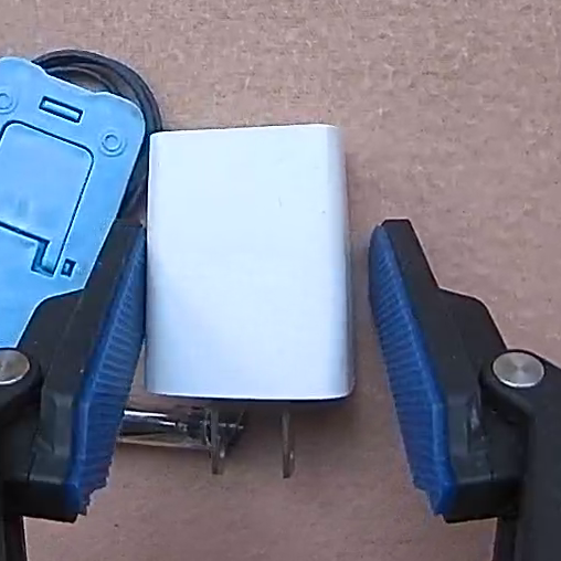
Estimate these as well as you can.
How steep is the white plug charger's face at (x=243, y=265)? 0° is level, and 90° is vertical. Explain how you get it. Normal (right, down, forward): [-0.09, -0.01, -1.00]
Up: [-0.18, 0.03, -0.98]
Result: 5°
